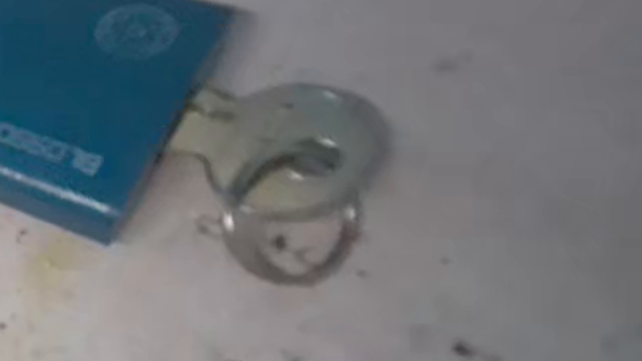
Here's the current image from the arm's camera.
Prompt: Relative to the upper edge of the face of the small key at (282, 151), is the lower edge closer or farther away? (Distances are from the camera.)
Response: Closer.

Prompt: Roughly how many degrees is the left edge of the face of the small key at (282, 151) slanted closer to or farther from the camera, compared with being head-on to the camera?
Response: 10° closer to the camera.

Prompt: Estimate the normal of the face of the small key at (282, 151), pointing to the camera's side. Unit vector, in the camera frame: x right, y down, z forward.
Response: (0.19, -0.39, -0.90)

